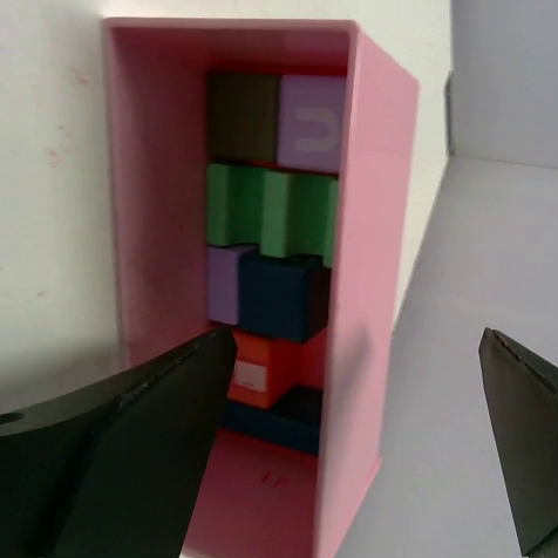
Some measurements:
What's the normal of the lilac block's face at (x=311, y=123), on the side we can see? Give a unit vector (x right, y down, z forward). (-0.51, 0.25, -0.82)
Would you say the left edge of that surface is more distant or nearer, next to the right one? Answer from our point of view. more distant
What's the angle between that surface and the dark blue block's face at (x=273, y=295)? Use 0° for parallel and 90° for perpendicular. 1°
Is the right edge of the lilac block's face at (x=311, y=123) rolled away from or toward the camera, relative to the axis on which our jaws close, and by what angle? toward the camera by 19°
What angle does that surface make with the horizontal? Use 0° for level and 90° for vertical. 90°
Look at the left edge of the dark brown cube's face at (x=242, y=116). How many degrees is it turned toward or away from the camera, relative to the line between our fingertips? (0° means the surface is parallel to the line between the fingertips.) away from the camera by 20°
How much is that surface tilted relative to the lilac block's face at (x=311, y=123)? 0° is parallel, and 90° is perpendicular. 2°
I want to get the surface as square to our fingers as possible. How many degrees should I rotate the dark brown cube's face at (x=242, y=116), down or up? turn it down by 33°
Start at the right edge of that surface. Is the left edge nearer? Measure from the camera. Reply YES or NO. NO
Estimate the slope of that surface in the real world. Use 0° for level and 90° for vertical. 89°
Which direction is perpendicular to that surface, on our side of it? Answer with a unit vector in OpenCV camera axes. (-0.53, 0.27, -0.81)
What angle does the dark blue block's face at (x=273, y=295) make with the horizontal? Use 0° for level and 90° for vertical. 89°
